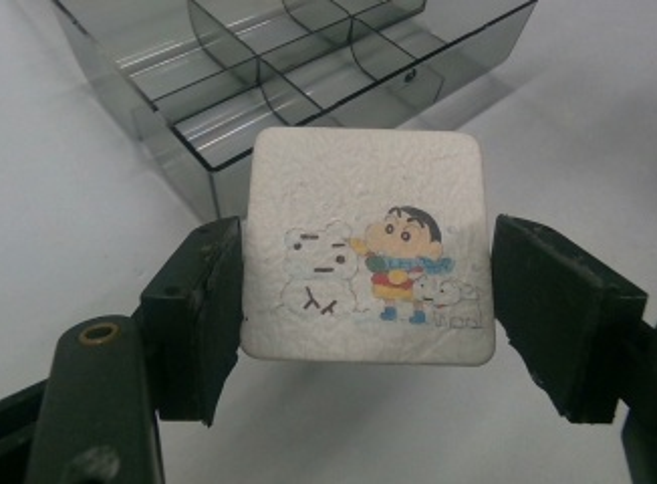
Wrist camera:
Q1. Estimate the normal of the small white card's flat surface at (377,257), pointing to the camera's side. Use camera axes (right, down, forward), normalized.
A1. [0.01, -0.27, -0.96]

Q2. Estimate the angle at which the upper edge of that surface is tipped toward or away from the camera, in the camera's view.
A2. 14° away.

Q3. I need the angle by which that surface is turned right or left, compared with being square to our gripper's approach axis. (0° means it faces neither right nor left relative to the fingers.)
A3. 0°.

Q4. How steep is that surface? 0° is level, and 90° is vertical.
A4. 18°.

